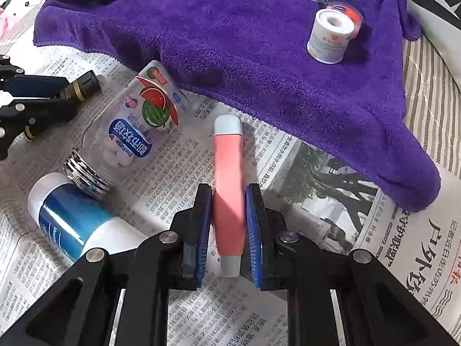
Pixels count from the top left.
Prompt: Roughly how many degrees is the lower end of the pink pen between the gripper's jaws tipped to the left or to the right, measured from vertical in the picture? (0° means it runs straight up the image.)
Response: Right by 1 degree

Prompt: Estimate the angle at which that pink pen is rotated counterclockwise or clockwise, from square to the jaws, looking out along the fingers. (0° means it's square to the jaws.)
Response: CCW by 1 degree

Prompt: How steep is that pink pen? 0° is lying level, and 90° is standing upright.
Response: 1 degree

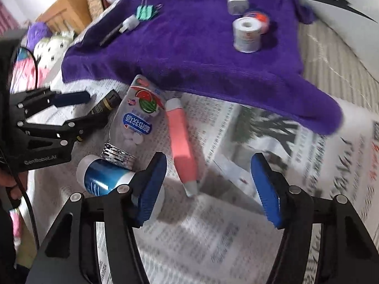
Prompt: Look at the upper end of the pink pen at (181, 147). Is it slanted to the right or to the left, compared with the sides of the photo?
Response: Left

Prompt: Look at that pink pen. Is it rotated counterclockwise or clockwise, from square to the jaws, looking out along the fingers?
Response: CCW

